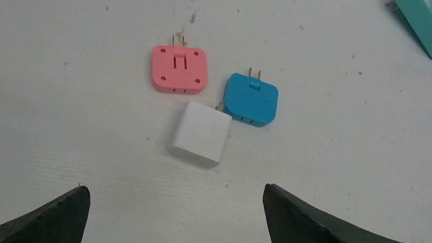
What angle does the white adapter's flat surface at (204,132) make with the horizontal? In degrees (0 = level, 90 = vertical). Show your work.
Normal (right, down, forward): (0.29, -0.32, -0.90)
Up: (0.31, -0.33, -0.89)
Result: 1 deg

